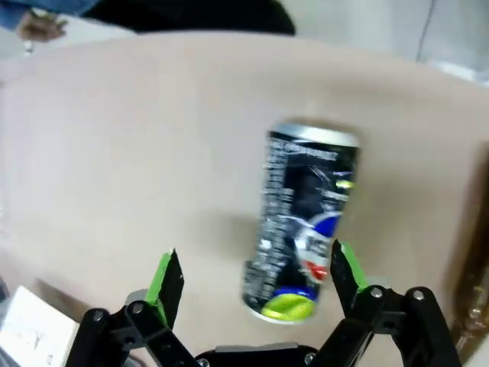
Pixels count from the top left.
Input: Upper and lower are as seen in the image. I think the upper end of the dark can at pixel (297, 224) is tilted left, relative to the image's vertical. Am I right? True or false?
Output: false
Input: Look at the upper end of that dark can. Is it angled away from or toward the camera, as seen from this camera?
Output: toward
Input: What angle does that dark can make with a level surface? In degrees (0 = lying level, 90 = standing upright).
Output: 0°
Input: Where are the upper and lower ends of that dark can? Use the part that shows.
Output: (313, 126) and (277, 322)
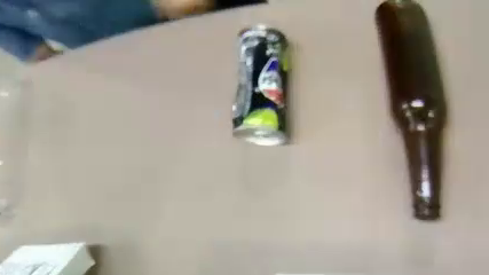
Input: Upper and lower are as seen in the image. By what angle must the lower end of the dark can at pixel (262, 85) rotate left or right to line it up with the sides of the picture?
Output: turn it 2° right
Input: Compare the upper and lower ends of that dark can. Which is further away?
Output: upper
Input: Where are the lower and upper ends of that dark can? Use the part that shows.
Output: (259, 144) and (263, 25)
